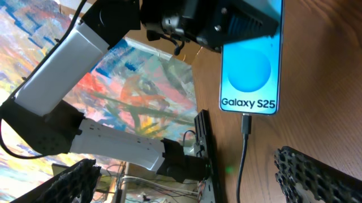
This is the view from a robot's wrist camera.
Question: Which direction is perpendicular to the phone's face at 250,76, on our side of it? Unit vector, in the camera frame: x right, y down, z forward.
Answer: [-0.53, 0.01, -0.85]

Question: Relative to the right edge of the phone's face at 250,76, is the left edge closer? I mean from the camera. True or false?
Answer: False.

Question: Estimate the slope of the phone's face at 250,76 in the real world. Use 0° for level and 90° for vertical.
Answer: 40°.

